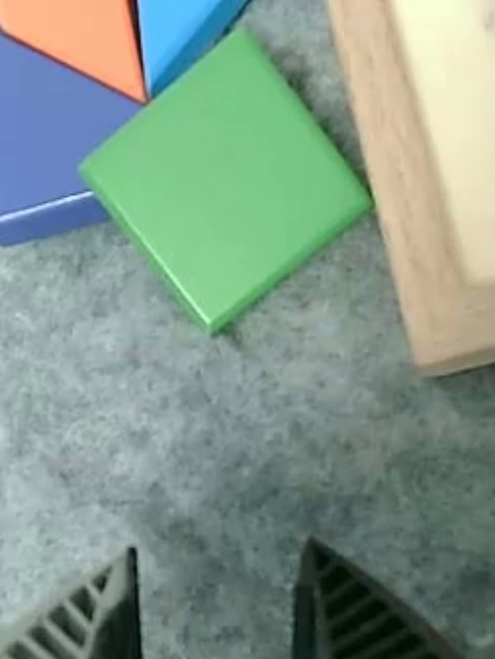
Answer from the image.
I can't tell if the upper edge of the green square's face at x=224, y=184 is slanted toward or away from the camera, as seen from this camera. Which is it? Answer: Away
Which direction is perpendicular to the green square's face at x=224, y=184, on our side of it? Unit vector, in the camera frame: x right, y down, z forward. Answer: [0.00, -0.18, -0.98]
